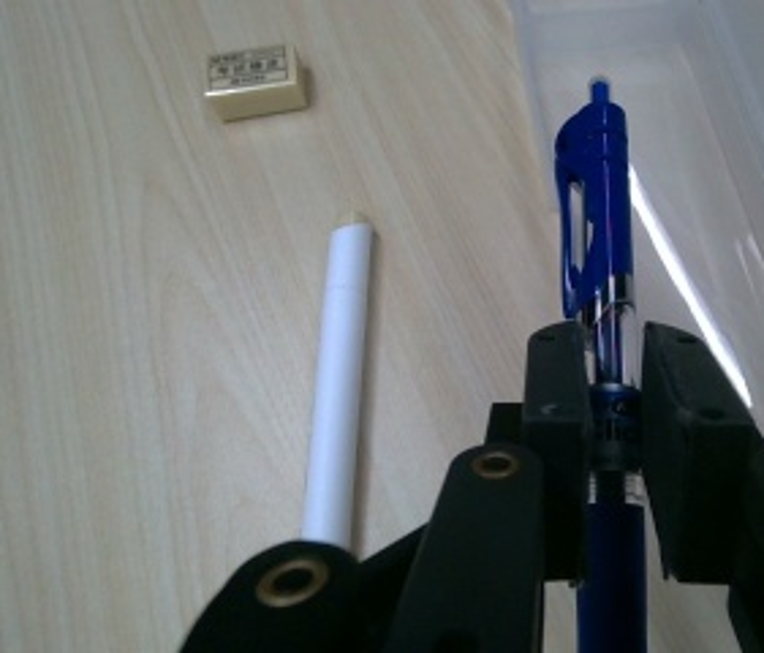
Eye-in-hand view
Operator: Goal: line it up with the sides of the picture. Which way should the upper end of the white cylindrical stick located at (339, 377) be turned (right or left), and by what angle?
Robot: Turn it 4 deg left.
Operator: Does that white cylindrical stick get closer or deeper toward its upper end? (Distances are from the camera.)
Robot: Deeper.
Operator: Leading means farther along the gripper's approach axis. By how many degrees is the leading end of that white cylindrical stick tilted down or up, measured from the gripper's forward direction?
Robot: 49 deg up.
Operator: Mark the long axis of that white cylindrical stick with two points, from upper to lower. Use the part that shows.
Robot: (350, 215) and (328, 549)
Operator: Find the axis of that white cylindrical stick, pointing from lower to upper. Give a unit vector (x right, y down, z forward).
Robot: (0.04, -0.92, 0.39)
